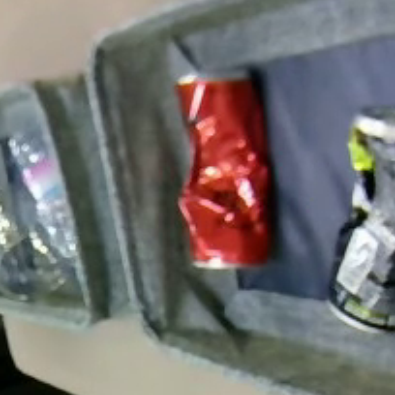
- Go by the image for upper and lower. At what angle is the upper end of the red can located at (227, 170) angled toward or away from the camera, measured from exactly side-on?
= 5° toward
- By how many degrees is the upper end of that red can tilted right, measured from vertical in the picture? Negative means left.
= -1
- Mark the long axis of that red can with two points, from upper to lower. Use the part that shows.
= (223, 74) and (227, 266)
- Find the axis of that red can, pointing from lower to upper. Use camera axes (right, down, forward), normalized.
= [0.00, -0.99, -0.12]
